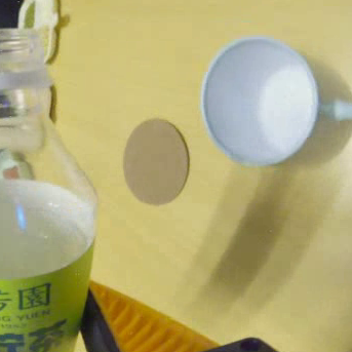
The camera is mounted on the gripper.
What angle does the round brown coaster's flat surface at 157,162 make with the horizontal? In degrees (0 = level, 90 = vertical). 1 degree
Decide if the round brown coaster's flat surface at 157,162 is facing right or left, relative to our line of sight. left
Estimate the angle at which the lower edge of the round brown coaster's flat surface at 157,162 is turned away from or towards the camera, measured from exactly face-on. towards the camera by 5 degrees
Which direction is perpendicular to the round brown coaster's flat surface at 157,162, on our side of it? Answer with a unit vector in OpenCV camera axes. [-0.72, -0.03, -0.70]
